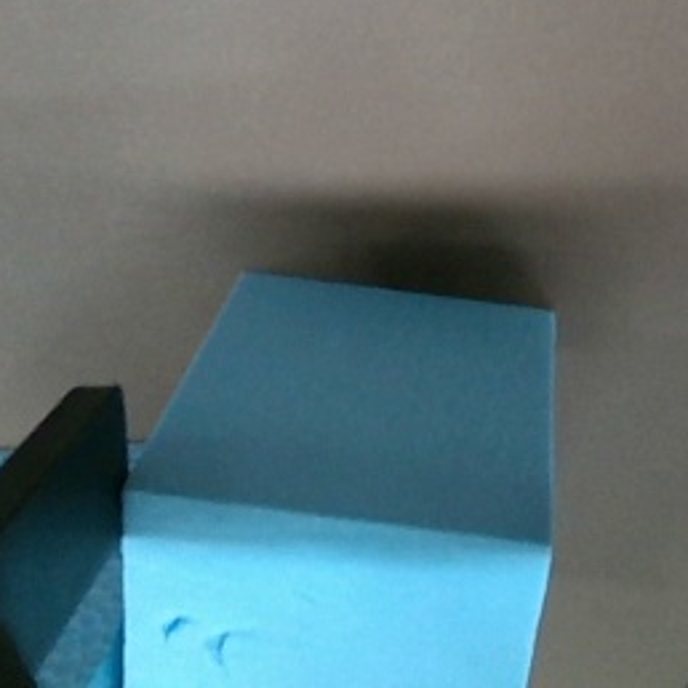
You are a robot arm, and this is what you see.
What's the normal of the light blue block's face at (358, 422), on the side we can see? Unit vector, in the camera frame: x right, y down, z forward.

x=0.04, y=-0.81, z=-0.59

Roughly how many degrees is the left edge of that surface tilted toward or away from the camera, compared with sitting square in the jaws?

7° toward the camera

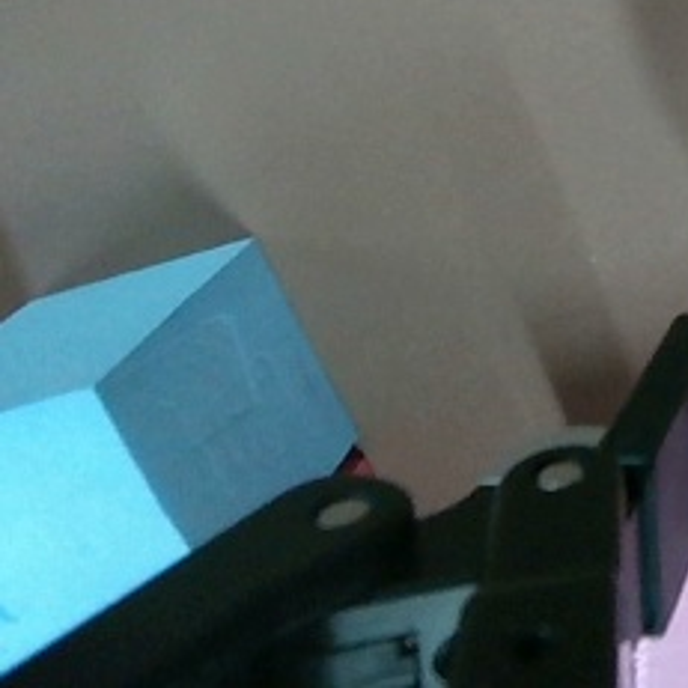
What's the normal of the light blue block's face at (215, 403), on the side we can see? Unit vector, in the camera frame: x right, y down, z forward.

x=0.81, y=-0.18, z=-0.56

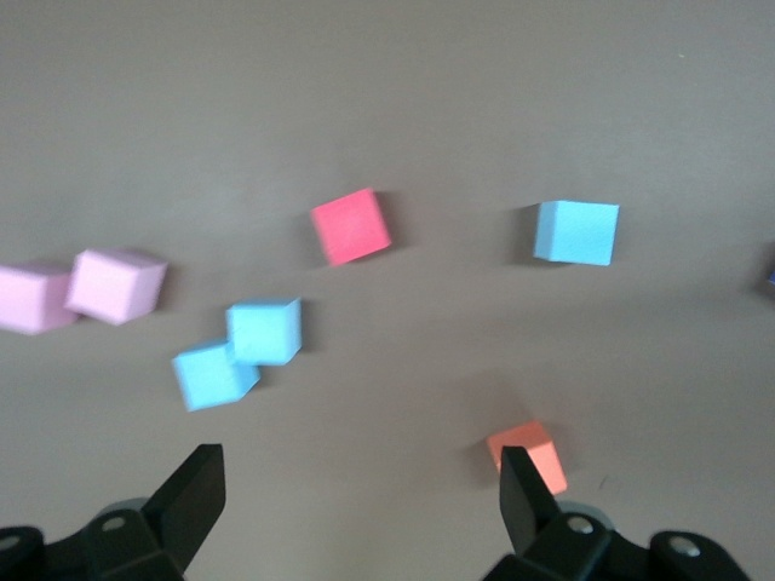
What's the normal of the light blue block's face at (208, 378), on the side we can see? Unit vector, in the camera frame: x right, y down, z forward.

x=-0.03, y=0.14, z=-0.99

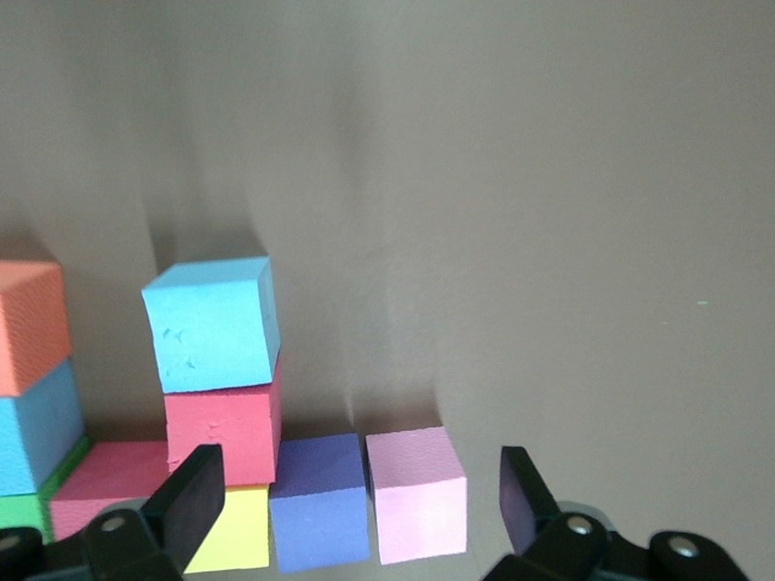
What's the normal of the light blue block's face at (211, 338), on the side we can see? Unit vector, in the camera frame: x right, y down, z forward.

x=0.16, y=0.29, z=-0.94

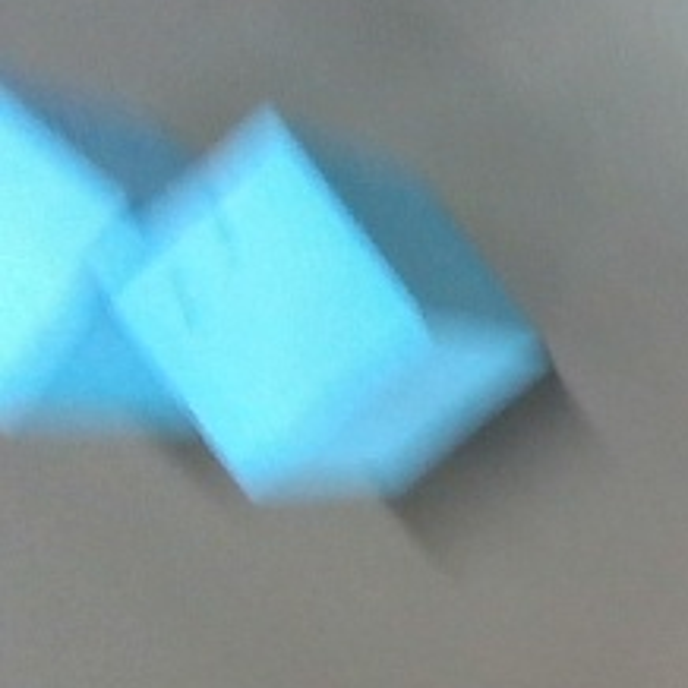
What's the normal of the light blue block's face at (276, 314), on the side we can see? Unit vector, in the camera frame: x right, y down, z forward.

x=-0.57, y=-0.09, z=-0.82

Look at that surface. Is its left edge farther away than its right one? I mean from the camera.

Yes

